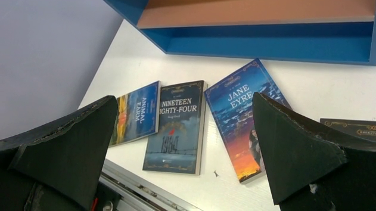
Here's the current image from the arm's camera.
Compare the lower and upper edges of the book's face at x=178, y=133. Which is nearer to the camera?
Lower.

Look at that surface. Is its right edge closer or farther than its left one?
Closer.

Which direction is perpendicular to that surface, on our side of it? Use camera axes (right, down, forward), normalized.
(-0.53, -0.33, -0.78)

